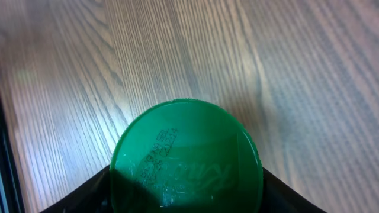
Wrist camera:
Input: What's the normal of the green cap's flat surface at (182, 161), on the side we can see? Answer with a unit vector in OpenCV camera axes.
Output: (-0.05, -0.17, -0.98)
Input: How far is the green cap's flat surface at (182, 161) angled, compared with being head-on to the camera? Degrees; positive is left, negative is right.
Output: 5
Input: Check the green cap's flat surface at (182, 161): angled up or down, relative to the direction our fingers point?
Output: Up.
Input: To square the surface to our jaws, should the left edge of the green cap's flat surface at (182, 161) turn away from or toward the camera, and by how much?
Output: Turn it 3 deg toward the camera.
